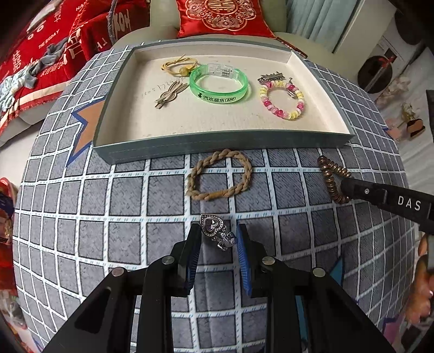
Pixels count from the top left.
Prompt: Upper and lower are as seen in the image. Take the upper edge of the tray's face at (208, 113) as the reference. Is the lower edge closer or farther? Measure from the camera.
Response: Closer

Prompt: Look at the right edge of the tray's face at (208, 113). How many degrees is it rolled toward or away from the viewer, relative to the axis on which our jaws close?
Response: Away from the viewer by 5 deg

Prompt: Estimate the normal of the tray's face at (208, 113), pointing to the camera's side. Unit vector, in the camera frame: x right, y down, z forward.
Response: [0.10, -0.38, -0.92]

